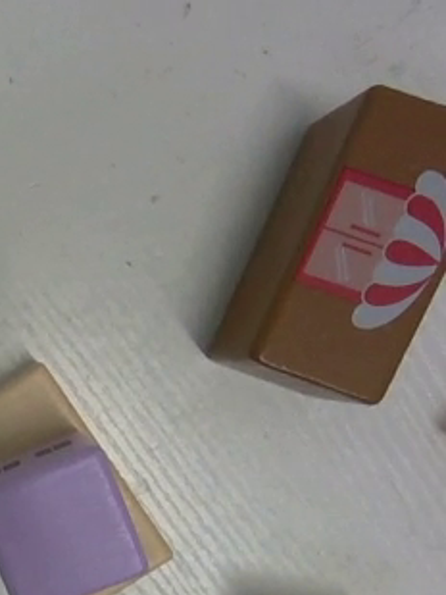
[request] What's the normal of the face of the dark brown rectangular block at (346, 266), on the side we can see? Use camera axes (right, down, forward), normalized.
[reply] (0.31, -0.06, -0.95)
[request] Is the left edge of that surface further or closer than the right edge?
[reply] closer
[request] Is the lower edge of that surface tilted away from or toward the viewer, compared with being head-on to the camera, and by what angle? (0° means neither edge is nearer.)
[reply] 5° toward
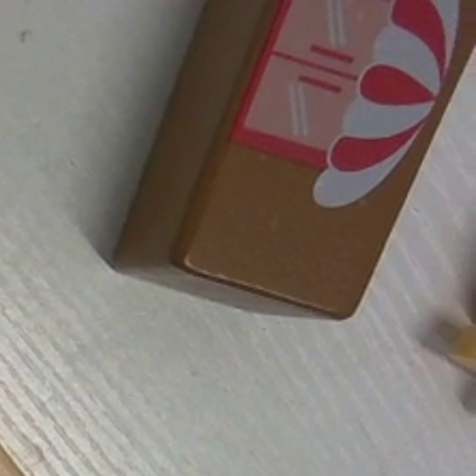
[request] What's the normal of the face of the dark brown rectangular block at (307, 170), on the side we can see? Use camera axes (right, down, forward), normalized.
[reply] (0.41, -0.02, -0.91)
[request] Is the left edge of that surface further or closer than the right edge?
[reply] closer
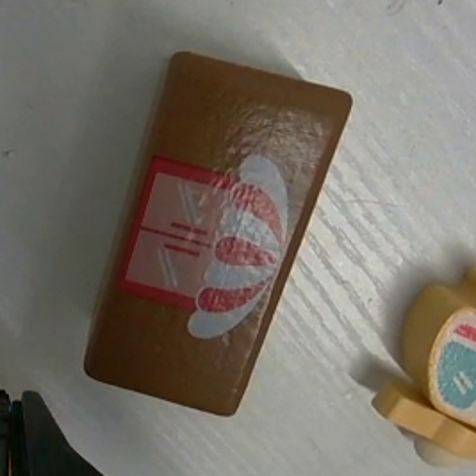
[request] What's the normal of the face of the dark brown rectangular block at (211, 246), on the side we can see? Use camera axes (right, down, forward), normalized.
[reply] (0.13, 0.22, -0.97)
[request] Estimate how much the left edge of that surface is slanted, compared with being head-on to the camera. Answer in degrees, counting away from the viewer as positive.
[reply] -6
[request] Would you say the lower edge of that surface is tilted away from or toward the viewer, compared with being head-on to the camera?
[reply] away
